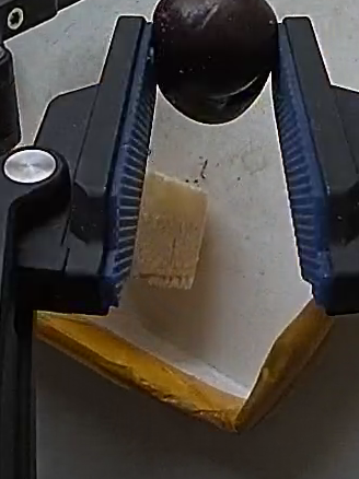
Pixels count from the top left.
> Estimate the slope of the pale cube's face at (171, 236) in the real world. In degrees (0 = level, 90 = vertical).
61 degrees.
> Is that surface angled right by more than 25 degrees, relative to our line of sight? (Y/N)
Y
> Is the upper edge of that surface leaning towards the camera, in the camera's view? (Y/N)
Y
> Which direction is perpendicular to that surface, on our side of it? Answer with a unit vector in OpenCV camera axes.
(0.63, 0.19, -0.75)
